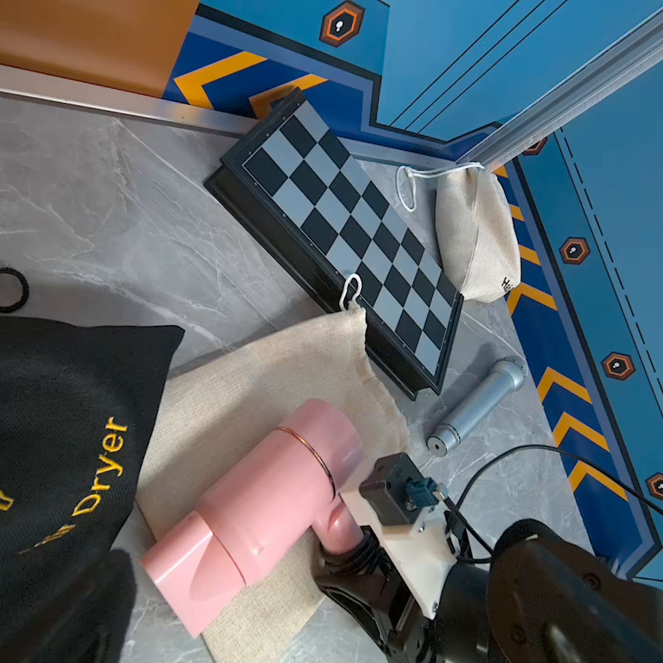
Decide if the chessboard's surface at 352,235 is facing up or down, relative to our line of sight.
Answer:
Up
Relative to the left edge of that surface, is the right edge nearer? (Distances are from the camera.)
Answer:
No
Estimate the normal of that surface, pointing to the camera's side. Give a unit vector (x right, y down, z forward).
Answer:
[0.62, -0.29, -0.73]
